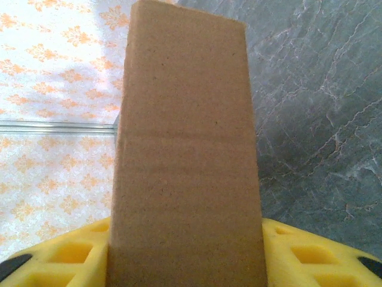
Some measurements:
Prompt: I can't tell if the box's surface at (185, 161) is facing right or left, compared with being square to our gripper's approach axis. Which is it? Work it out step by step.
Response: Normal (right, down, forward): (0.25, -0.25, -0.94)
Fingers: (0.01, -0.44, 0.90)
Result: Right.

